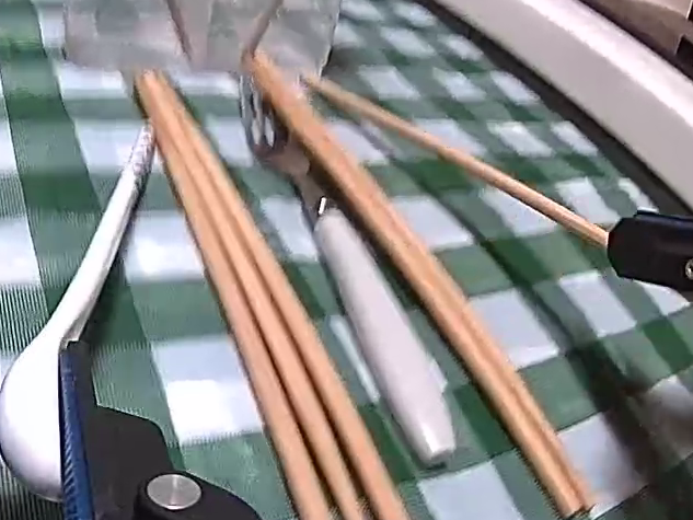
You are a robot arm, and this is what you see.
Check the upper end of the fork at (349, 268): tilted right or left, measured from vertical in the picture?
Left.
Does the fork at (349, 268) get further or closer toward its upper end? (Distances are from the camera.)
Further.
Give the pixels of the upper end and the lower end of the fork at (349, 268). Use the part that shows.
(238, 81) and (443, 461)
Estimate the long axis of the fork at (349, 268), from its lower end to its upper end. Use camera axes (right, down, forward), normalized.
(-0.36, -0.62, 0.69)
